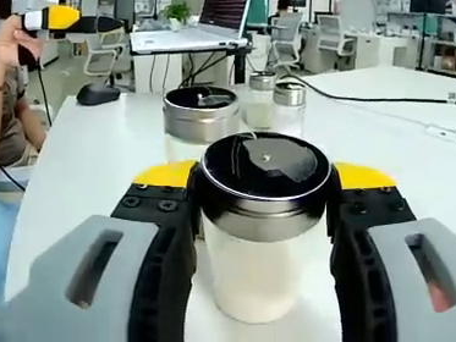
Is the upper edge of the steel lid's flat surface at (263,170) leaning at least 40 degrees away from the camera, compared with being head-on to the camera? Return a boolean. True
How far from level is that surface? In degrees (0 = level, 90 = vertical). 5 degrees.
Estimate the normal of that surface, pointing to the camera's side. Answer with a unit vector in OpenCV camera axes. [-0.01, -0.78, -0.63]
